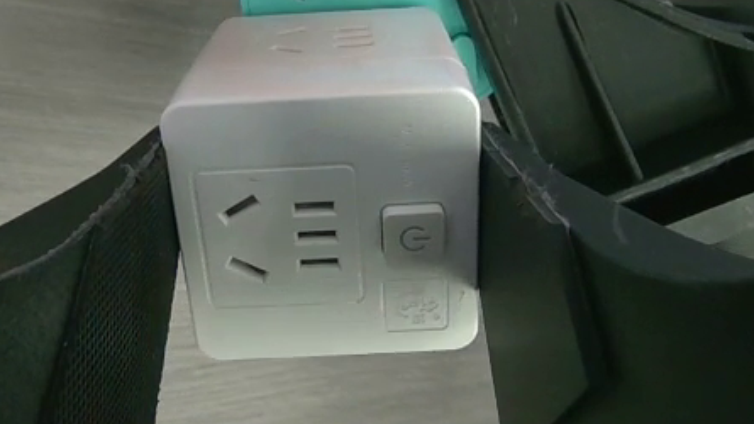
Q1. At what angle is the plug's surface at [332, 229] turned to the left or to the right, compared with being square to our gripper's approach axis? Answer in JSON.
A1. {"direction": "left", "degrees": 1}

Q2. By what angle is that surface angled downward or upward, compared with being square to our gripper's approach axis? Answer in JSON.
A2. {"direction": "up", "degrees": 35}

